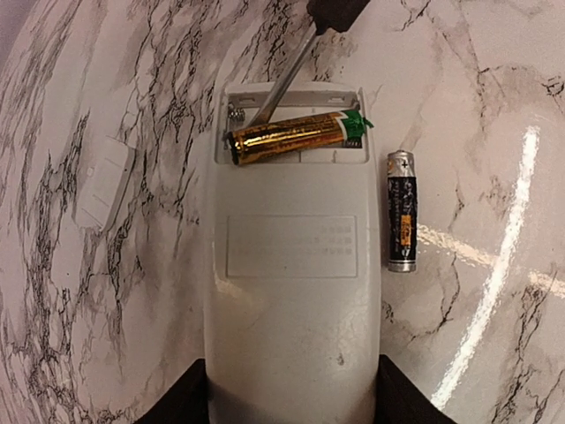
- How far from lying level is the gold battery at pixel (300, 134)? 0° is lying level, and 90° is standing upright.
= 21 degrees.
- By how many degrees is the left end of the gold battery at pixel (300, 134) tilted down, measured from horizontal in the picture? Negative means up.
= 11
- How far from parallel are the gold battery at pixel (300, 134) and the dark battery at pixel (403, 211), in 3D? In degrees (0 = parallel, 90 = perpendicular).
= 75 degrees.
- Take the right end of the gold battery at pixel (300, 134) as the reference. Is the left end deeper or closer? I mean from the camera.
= Closer.
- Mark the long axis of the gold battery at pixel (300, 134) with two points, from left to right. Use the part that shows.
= (230, 150) and (371, 121)
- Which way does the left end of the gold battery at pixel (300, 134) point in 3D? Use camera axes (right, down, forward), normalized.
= [-0.97, 0.23, -0.07]
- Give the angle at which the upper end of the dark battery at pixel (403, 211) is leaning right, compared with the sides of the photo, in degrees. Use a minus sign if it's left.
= -1
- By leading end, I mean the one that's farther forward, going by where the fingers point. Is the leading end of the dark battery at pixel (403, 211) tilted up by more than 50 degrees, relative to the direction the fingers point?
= Yep.
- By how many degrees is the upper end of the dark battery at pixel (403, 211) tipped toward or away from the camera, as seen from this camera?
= 5 degrees away from the camera.
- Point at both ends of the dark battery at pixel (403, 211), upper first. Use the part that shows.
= (400, 150) and (402, 272)
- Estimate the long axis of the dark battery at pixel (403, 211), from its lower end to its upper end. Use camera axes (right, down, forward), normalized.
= [0.02, -1.00, 0.08]
